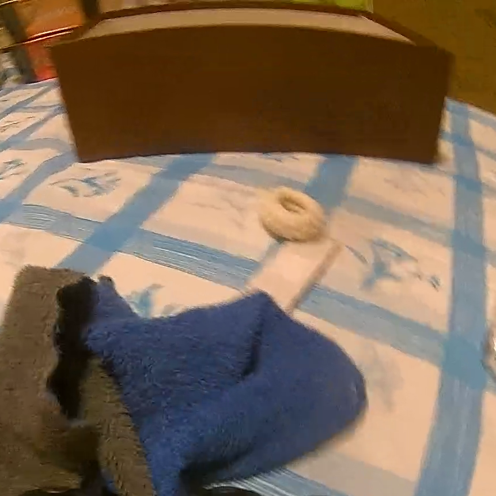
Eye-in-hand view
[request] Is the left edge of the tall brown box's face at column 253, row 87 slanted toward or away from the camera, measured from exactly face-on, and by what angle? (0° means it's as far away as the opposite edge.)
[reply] 5 degrees toward the camera
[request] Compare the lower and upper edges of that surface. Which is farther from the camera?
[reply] the lower edge
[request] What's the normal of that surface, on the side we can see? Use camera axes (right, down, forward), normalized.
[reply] x=0.05, y=0.62, z=-0.79
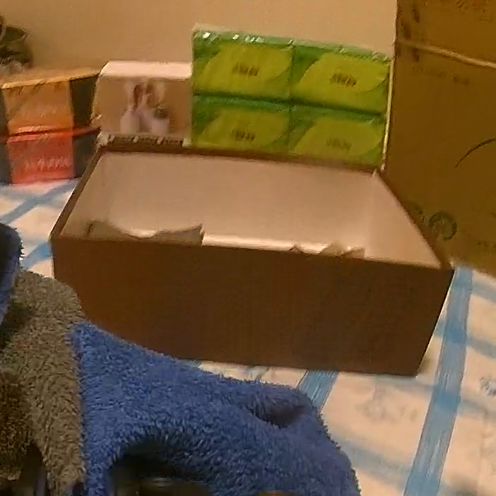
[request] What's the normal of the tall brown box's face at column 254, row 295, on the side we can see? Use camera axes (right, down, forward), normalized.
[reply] x=0.06, y=0.48, z=-0.88
